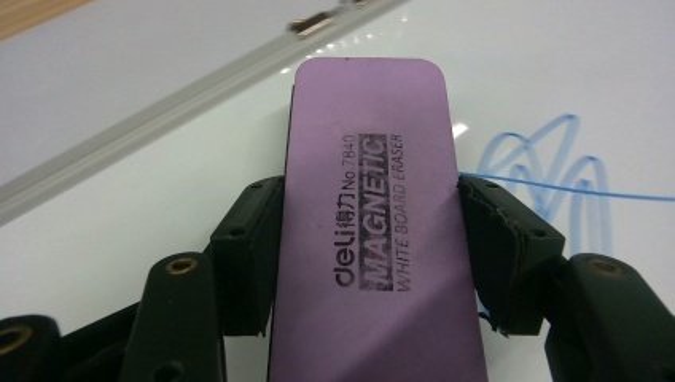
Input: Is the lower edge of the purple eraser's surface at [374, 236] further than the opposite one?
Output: nope
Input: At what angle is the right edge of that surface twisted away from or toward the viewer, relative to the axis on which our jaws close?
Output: 0 degrees
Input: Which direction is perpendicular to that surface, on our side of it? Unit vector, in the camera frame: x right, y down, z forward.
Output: [0.00, -0.38, -0.93]
